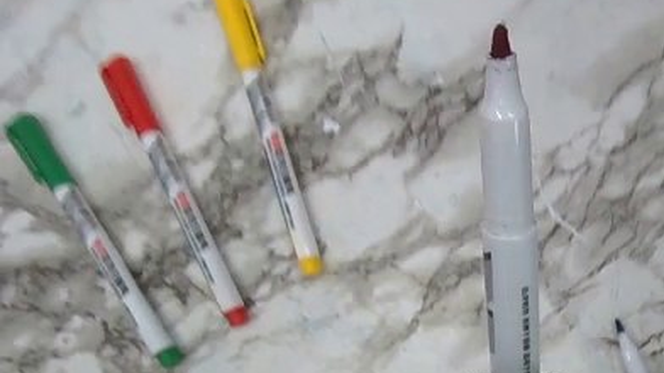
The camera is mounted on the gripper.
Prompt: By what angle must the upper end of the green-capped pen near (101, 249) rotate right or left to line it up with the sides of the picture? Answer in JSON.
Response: {"turn": "right", "degrees": 33}

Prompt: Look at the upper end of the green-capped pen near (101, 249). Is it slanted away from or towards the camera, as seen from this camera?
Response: Away

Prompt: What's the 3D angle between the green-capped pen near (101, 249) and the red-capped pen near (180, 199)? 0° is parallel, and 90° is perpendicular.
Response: 8°

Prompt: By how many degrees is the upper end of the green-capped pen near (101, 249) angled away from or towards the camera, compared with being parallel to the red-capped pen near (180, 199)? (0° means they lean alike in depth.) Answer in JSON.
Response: {"direction": "away", "degrees": 5}

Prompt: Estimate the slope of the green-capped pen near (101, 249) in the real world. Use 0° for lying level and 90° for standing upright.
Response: 0°

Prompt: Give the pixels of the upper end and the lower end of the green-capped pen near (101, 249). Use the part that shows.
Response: (14, 116) and (175, 365)

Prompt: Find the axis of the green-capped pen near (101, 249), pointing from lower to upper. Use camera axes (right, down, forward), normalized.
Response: (-0.50, -0.79, 0.36)

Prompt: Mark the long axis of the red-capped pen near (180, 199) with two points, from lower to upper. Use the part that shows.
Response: (241, 324) and (111, 57)

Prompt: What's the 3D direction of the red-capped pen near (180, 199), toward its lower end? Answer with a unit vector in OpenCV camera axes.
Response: (0.40, 0.86, -0.32)

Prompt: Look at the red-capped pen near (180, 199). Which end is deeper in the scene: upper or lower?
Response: The upper end

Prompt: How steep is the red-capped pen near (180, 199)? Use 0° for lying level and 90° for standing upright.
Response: 0°

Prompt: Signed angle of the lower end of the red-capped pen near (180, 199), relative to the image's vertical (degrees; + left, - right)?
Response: -26

